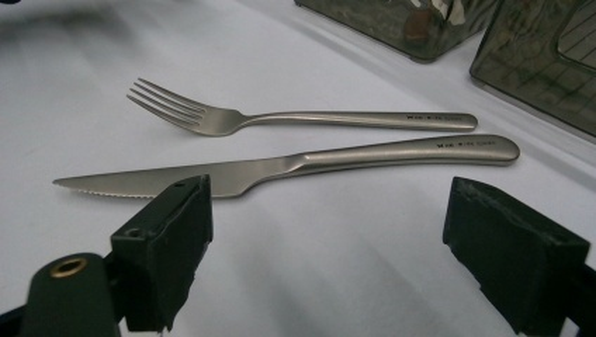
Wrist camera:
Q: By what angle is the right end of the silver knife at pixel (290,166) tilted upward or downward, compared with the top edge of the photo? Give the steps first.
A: Ends: right (518,140); left (55,193)
Result: Upward by 7°
